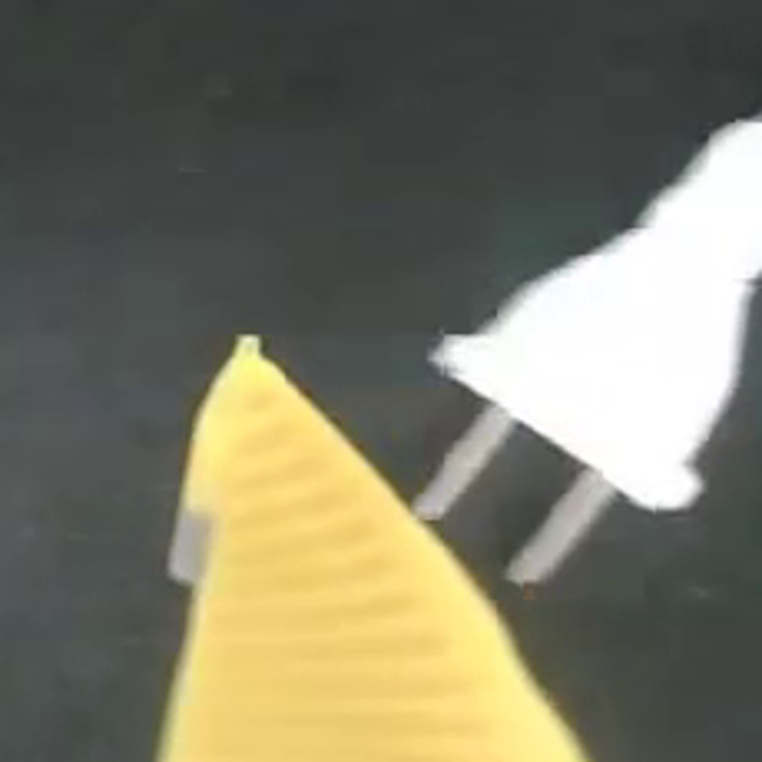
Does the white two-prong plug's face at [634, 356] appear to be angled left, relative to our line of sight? no
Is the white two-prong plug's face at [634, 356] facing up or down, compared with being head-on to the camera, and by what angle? down by 29°
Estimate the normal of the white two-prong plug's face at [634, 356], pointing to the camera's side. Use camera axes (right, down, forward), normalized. x=0.38, y=0.44, z=-0.82
